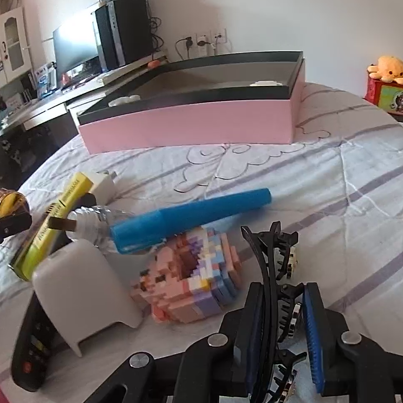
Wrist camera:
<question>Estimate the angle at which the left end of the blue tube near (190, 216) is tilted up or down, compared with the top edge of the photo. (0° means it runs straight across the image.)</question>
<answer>17° down</answer>
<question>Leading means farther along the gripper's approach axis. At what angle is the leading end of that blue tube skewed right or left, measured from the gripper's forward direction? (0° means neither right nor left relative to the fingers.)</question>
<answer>48° right</answer>
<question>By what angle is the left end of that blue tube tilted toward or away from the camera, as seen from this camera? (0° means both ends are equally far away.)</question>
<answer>22° toward the camera</answer>
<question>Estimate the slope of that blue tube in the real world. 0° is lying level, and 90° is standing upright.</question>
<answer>16°</answer>
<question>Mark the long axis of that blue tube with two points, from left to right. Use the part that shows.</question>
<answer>(112, 242) and (270, 192)</answer>
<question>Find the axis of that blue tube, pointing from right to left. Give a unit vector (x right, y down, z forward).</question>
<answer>x=-0.89, y=0.24, z=-0.39</answer>
